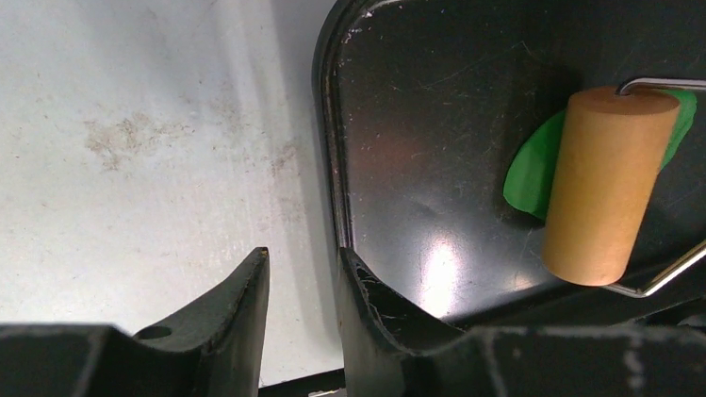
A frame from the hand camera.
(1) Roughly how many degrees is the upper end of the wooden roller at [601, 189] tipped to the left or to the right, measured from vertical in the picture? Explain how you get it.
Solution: Ends: upper [622, 87]; lower [581, 285]
Result: 12 deg right
